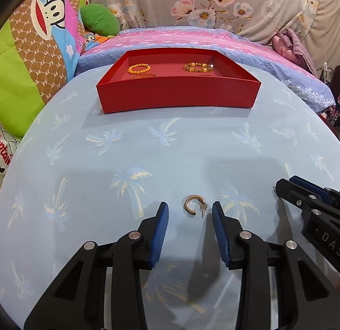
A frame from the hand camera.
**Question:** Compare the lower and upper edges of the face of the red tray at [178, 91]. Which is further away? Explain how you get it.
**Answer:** Normal (right, down, forward): [0.09, 0.82, -0.57]
Result: the lower edge

